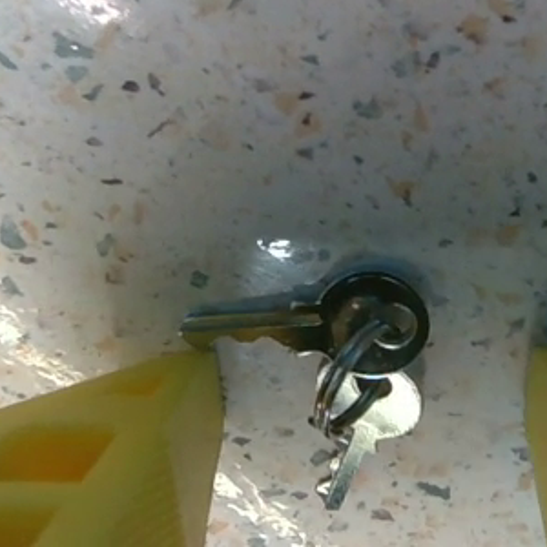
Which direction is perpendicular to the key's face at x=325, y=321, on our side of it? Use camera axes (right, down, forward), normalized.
(-0.14, 0.47, -0.87)
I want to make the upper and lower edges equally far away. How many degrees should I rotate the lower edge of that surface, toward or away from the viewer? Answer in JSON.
{"turn": "toward", "degrees": 32}
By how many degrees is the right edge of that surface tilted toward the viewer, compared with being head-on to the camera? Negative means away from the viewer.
5
